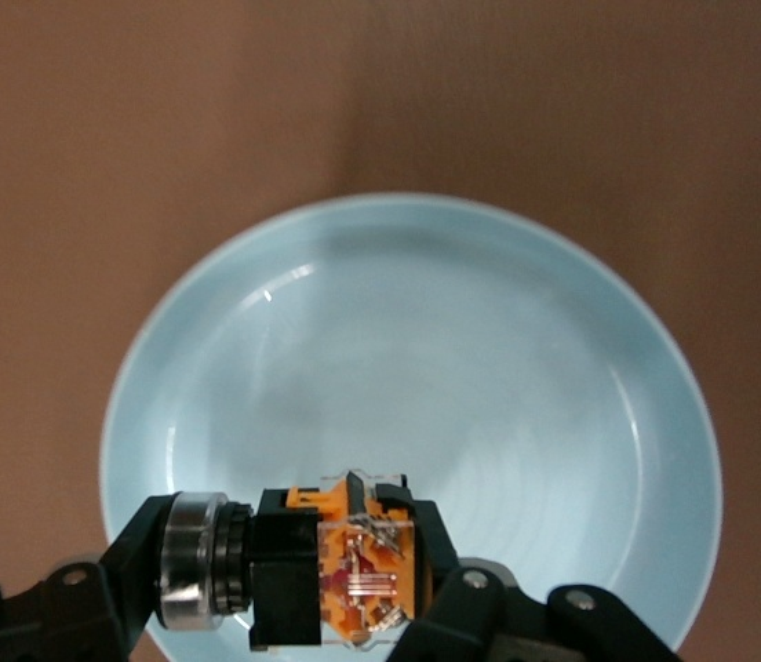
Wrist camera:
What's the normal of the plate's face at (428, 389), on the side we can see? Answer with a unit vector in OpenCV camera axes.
(-0.03, 0.16, -0.99)
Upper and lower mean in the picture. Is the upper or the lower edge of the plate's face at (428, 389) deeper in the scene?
the lower edge
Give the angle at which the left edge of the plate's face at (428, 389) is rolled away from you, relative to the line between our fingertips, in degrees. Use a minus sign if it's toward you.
8
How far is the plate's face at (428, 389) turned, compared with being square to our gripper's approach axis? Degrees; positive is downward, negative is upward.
5
